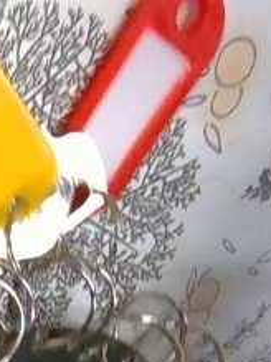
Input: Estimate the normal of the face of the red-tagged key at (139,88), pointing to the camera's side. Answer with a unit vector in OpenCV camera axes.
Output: x=0.61, y=0.32, z=-0.73
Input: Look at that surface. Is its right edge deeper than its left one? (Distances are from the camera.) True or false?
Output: True
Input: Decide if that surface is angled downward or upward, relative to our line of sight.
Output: Downward
